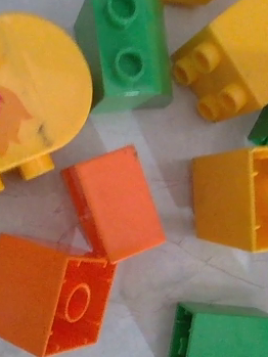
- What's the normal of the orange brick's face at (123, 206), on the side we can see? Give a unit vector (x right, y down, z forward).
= x=0.28, y=-0.03, z=-0.96
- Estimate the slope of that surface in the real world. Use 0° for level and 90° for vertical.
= 1 degree.
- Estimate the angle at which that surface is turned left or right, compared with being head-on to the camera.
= Right by 15 degrees.
